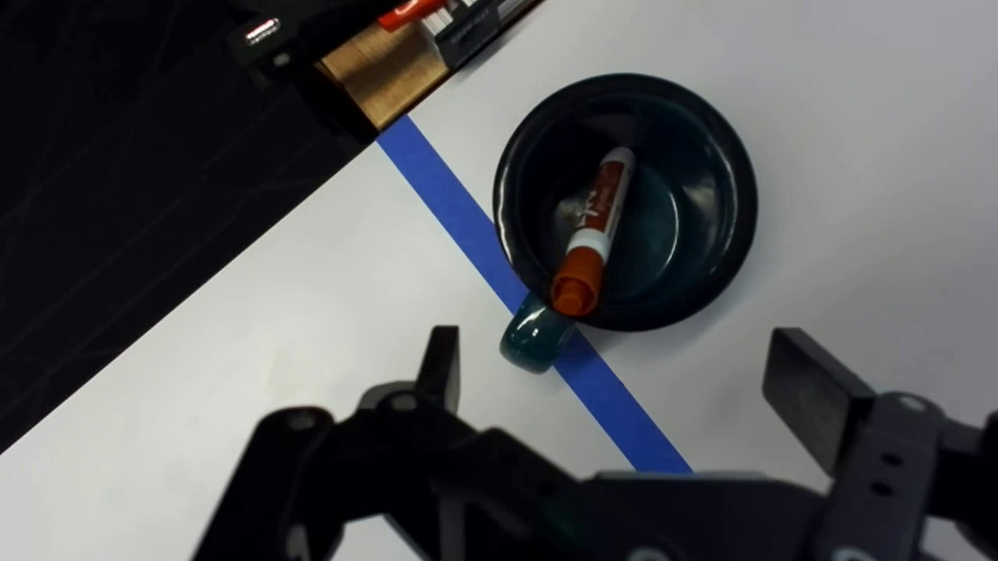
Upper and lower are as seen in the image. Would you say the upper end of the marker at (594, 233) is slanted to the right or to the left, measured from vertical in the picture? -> right
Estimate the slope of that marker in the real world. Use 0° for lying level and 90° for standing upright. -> 47 degrees
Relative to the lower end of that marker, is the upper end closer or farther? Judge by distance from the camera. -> farther
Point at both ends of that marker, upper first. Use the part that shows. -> (623, 147) and (566, 315)
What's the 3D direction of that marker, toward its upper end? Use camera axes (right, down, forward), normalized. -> (0.31, -0.62, 0.72)
